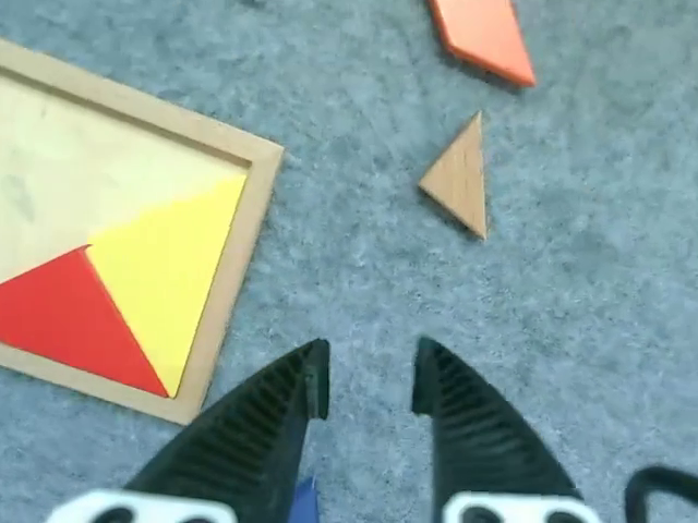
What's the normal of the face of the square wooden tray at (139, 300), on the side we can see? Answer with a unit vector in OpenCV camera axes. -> [-0.03, 0.19, -0.98]
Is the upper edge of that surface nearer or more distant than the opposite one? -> nearer
